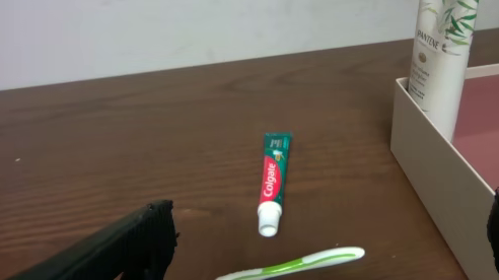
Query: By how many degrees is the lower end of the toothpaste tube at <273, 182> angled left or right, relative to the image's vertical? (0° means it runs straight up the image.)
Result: 6 degrees left
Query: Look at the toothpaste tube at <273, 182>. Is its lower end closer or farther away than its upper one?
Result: closer
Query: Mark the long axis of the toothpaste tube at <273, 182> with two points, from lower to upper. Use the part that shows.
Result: <268, 236> and <278, 132>
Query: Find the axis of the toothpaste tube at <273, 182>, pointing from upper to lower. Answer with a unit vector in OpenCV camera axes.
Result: (-0.12, 0.59, -0.80)
